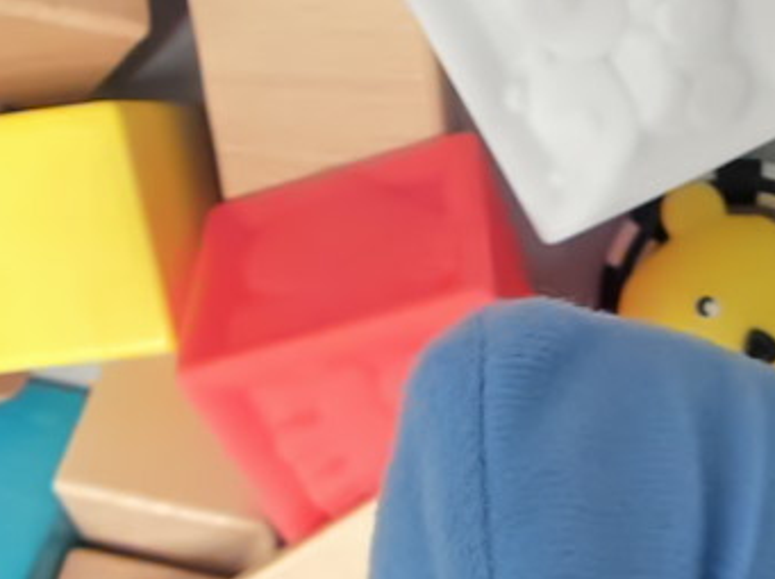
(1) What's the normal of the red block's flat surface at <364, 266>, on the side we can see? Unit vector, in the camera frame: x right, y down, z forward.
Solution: [-0.32, -0.76, -0.57]
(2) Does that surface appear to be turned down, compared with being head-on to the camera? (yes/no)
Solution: no
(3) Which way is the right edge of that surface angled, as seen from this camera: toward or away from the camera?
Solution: toward
